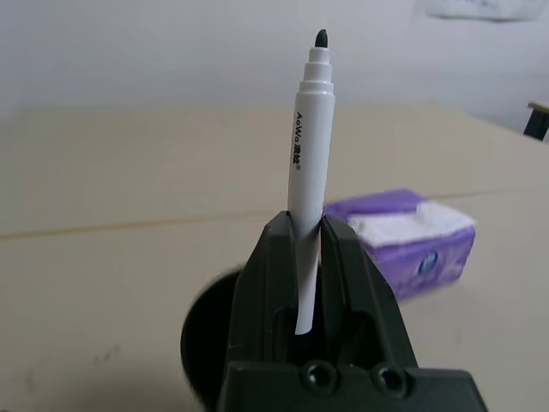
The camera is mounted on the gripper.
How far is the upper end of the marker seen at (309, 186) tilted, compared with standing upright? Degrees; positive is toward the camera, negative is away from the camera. -15
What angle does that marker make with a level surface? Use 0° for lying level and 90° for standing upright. 75°
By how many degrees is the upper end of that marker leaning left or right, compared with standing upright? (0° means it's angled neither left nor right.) 3° left
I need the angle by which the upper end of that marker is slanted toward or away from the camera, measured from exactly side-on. 15° toward
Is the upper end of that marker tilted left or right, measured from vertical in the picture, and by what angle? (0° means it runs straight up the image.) 3° right
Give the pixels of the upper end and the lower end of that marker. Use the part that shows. (317, 29) and (301, 334)
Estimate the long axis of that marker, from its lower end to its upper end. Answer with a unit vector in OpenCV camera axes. x=0.02, y=-0.96, z=-0.28
